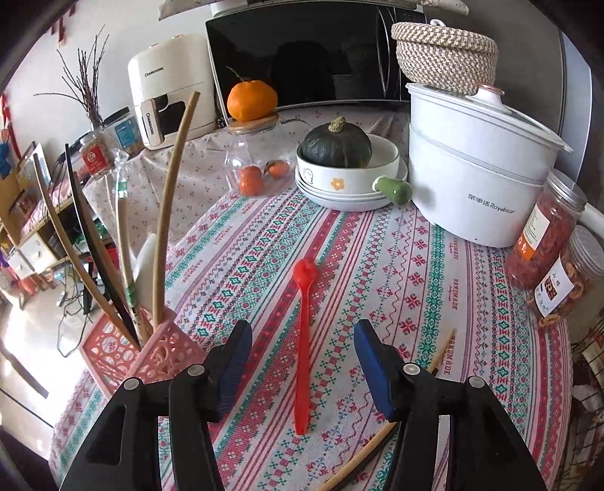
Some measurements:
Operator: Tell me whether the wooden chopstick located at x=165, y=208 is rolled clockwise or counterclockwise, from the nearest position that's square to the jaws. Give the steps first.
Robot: Ends: lower x=160, y=329; upper x=197, y=91
Axis, upper to lower (right, down, forward): (-0.30, 0.91, 0.27)
Fingers: (0.01, -0.17, 0.99)
Result: Clockwise.
